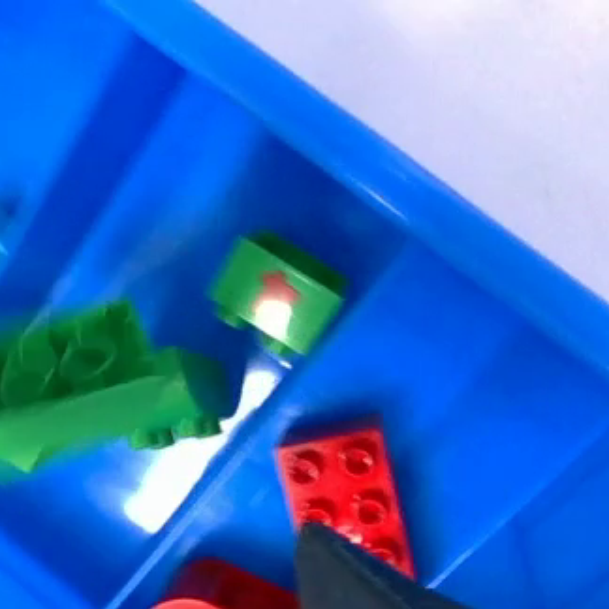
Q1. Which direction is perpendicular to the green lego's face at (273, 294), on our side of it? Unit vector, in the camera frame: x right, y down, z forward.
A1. (-0.13, 0.07, -0.99)

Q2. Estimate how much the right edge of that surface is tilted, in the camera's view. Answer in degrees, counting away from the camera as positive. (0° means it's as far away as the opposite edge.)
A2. -10

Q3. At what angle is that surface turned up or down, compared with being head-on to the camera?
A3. down by 3 deg

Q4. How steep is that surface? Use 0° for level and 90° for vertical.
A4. 3 deg

